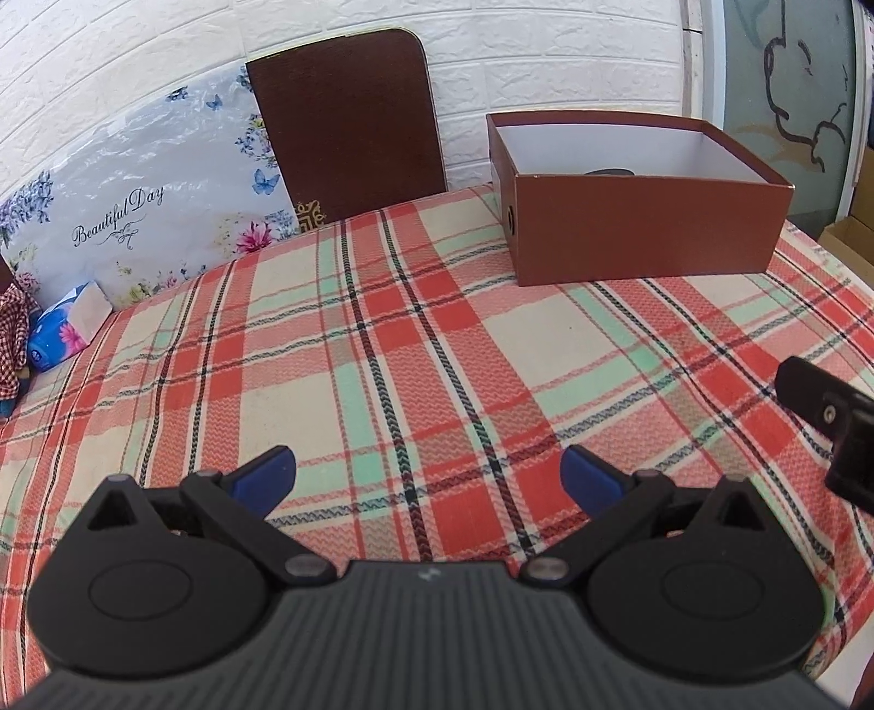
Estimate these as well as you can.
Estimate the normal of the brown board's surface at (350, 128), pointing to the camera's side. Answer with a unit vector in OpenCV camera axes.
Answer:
x=0.27, y=0.60, z=-0.75
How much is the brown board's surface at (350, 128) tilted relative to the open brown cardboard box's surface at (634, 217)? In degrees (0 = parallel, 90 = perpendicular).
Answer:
20°
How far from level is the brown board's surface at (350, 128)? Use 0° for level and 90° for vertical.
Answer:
86°
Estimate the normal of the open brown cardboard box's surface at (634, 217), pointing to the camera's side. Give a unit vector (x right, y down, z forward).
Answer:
x=0.00, y=0.78, z=-0.63
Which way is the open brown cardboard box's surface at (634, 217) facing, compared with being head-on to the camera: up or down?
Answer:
down
